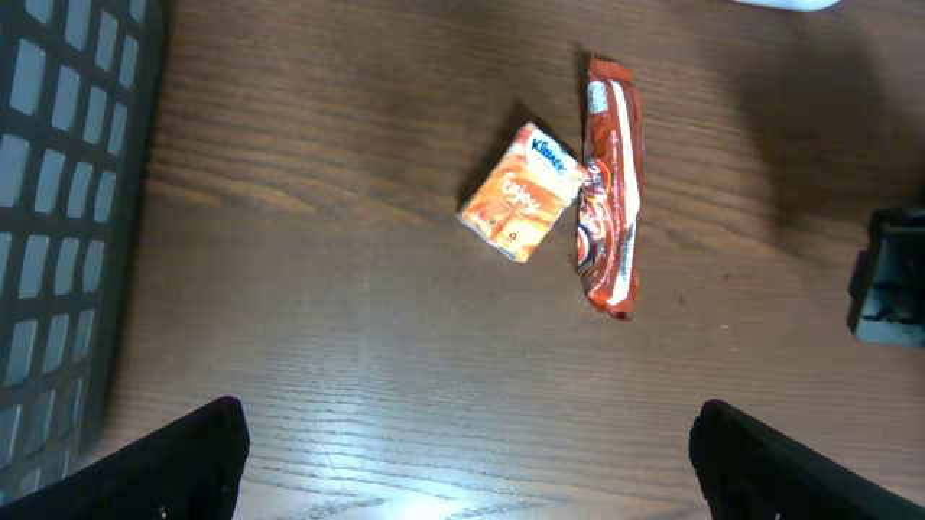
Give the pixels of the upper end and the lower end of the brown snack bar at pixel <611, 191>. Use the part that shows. <617, 56> and <605, 317>
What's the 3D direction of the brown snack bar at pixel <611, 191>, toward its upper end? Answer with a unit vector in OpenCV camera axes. [0.04, -1.00, -0.04]
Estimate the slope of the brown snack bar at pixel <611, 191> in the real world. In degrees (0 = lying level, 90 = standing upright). 4°
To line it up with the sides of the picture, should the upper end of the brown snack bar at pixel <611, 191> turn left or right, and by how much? turn it left by 3°
